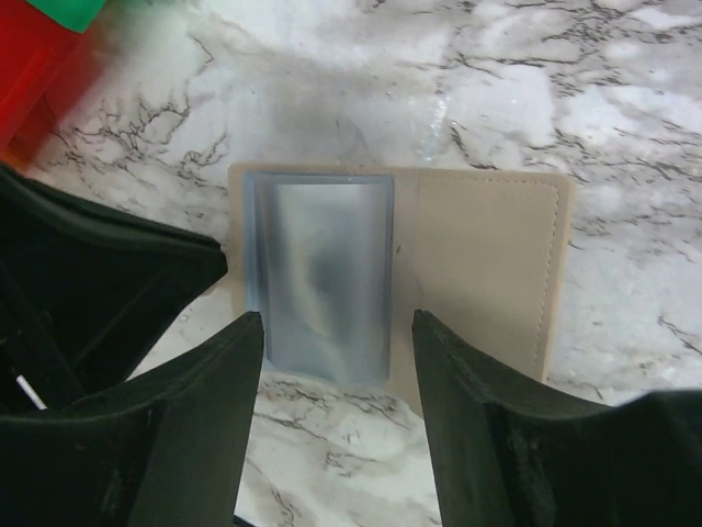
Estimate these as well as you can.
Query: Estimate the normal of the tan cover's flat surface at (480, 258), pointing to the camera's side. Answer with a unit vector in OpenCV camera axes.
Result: (-0.57, 0.17, -0.80)
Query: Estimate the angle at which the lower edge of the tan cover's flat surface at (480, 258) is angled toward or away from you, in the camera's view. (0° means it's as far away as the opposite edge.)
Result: 10 degrees away from me
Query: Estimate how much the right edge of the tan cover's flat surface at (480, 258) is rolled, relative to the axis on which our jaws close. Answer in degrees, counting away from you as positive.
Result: -34
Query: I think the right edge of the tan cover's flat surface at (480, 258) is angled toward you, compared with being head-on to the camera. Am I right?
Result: yes
